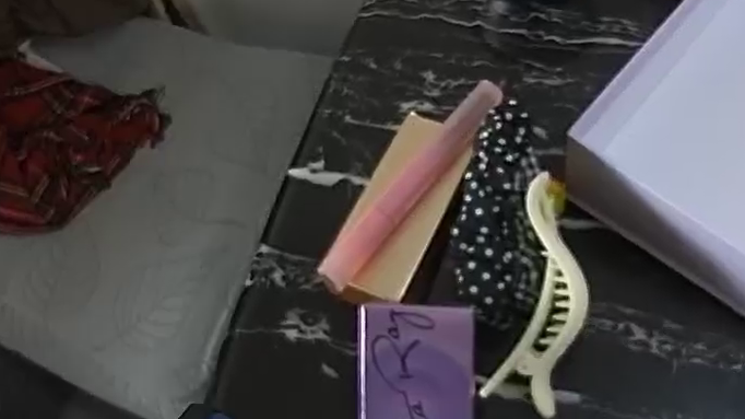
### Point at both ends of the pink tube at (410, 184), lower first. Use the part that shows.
(325, 283) and (498, 87)

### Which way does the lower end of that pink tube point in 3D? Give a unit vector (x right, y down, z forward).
x=-0.64, y=0.72, z=-0.26

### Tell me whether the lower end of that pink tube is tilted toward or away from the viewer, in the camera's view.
toward

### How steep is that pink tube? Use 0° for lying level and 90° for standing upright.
1 degree

